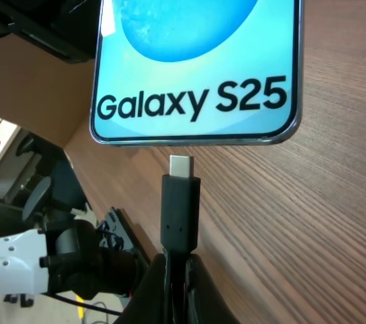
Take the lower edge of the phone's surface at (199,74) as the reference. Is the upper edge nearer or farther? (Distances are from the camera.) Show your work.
Normal (right, down, forward): [-0.43, -0.10, -0.90]
Result: farther
